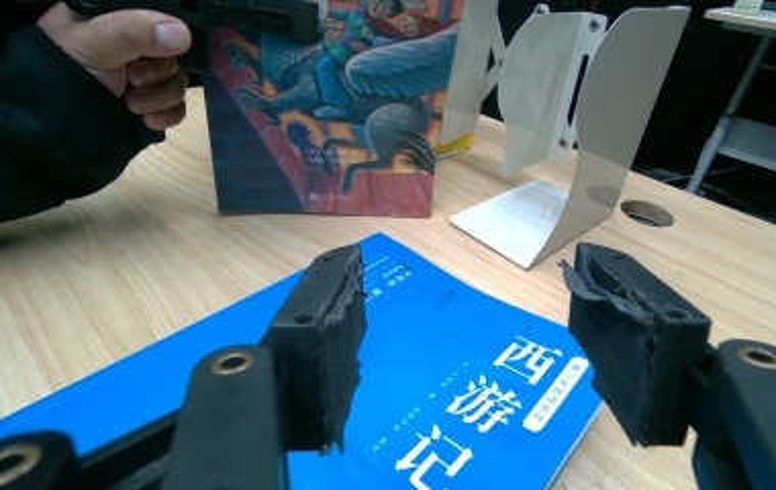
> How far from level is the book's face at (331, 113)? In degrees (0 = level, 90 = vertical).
86 degrees
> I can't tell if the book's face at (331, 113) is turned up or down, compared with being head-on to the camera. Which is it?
down
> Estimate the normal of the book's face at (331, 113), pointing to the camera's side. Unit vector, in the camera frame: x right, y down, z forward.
x=0.07, y=0.52, z=-0.85
